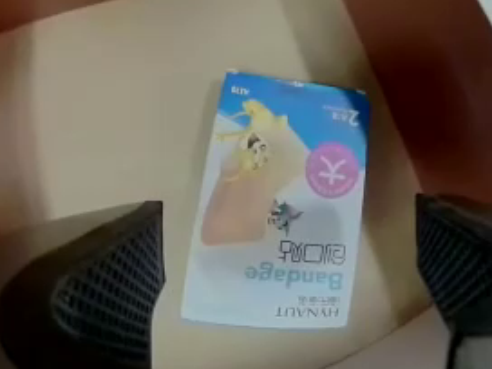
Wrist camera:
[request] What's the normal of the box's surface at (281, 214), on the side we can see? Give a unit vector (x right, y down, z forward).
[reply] x=0.04, y=0.07, z=-1.00
